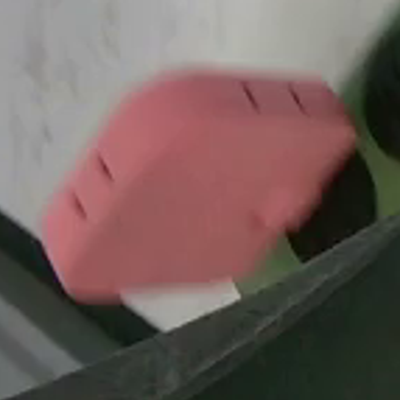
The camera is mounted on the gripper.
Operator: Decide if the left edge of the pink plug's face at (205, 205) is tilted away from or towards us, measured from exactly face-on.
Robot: Towards
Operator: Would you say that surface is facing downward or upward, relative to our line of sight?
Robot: Down
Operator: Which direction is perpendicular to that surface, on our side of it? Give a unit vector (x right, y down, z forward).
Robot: [0.37, 0.72, -0.59]
